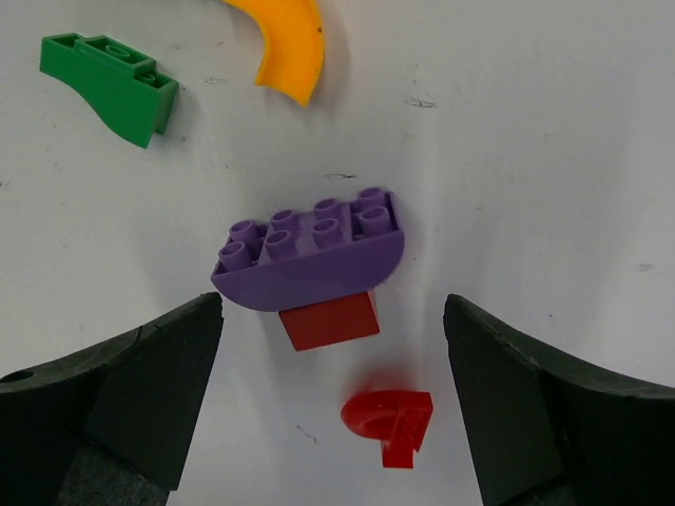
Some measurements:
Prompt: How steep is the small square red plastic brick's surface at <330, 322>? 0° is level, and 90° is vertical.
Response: 3°

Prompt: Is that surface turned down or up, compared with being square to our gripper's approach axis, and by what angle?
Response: 17° up

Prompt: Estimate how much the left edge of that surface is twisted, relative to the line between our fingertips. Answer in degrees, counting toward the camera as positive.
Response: 3

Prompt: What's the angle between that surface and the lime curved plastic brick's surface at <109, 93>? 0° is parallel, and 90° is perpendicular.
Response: 3°

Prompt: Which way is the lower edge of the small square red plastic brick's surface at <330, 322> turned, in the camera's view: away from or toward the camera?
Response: away

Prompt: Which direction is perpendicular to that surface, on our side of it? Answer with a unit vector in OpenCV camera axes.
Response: x=0.03, y=0.56, z=-0.83

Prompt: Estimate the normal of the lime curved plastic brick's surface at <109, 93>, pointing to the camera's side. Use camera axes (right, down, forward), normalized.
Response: x=-0.02, y=0.53, z=-0.85

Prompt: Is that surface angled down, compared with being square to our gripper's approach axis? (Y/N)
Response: N

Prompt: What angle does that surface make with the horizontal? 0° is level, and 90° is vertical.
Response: 1°

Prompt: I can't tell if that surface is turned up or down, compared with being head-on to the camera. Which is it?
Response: down

